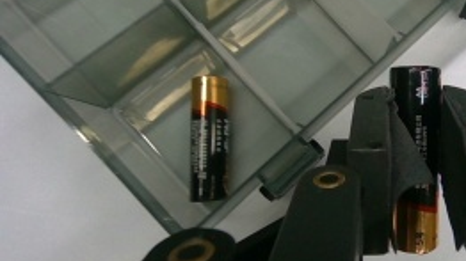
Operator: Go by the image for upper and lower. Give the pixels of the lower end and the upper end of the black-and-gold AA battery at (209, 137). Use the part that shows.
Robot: (207, 200) and (212, 76)
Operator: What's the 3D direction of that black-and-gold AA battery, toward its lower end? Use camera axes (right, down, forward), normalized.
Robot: x=-0.02, y=1.00, z=-0.06
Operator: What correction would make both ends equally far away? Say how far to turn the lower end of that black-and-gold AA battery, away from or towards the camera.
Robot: Turn it away from the camera by 3 degrees
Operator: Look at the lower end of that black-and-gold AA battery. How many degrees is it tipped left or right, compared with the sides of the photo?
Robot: Left by 2 degrees
